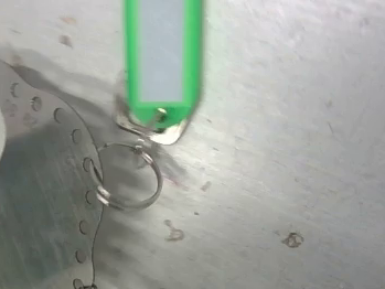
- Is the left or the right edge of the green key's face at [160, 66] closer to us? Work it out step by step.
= Normal (right, down, forward): x=-0.26, y=0.05, z=-0.96
Result: the right edge
